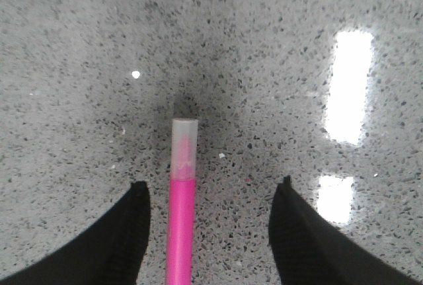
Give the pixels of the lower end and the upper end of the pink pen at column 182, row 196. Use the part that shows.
column 178, row 284 and column 185, row 119
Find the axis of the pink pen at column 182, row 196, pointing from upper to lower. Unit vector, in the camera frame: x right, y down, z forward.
x=-0.05, y=0.99, z=0.14
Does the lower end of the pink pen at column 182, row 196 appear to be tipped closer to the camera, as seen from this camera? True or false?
false
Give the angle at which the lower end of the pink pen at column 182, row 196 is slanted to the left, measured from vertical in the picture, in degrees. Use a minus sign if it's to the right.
3
